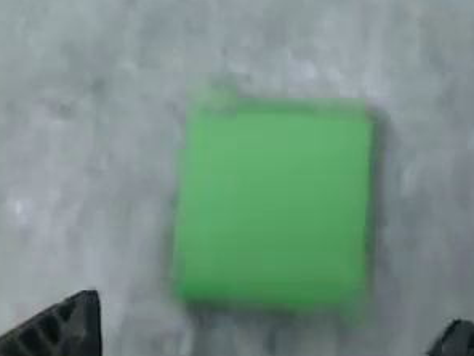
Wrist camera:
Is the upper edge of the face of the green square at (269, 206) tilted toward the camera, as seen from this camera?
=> no
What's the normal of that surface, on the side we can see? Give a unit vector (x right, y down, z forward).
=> [-0.01, -0.18, -0.98]
